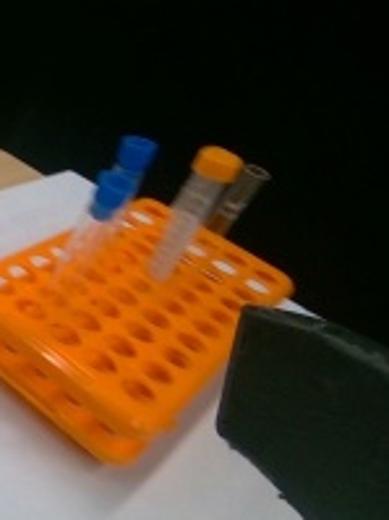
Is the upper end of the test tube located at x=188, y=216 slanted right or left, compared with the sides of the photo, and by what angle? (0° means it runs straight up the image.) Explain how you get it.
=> Ends: upper x=225, y=149; lower x=154, y=277
Result: Right by 29 degrees.
